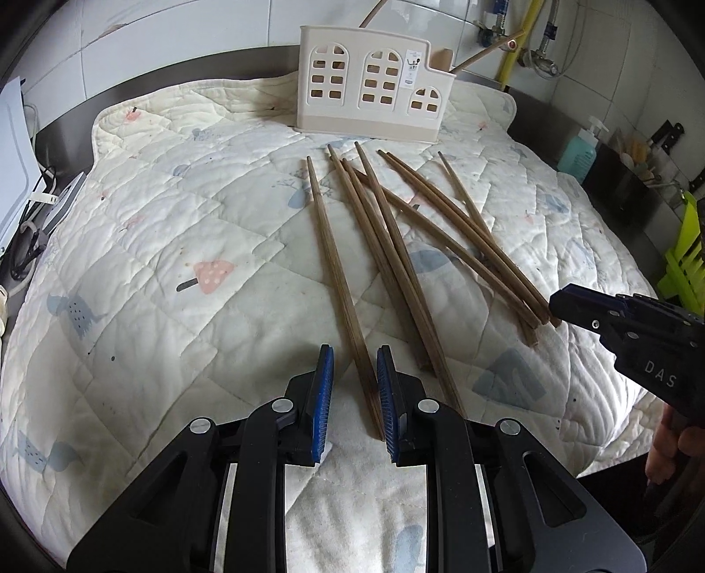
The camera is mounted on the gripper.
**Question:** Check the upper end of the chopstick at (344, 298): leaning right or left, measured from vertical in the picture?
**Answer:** left

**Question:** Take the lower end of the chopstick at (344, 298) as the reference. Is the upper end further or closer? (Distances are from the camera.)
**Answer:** further

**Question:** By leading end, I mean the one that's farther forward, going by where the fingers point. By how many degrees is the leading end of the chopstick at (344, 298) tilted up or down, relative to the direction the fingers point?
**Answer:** 39° up

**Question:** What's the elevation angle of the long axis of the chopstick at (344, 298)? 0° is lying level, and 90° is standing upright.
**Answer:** 0°

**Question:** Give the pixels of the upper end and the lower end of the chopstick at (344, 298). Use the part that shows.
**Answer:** (306, 157) and (385, 438)

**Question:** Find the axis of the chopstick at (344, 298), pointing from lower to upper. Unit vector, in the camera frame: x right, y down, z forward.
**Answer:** x=-0.24, y=-0.79, z=0.56

